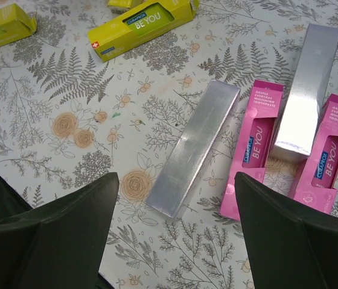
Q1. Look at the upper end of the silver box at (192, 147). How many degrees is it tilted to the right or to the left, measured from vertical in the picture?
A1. right by 26°

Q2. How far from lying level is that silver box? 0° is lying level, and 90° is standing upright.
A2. 0°

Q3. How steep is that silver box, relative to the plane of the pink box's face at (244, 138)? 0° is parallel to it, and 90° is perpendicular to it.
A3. 0°

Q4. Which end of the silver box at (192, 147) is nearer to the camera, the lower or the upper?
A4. lower

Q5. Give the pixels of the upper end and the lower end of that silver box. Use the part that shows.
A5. (224, 81) and (161, 212)

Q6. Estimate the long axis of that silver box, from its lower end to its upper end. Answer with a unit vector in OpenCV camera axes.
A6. x=0.44, y=-0.88, z=0.20

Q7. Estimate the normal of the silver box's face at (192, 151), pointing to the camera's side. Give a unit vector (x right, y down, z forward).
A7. x=-0.18, y=-0.30, z=-0.94

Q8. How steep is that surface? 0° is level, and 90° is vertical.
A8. 0°

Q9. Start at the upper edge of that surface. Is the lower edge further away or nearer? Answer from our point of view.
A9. nearer

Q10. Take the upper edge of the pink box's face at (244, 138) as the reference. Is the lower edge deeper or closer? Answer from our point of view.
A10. closer

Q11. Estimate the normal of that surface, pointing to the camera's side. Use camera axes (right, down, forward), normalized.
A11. x=-0.20, y=-0.31, z=-0.93

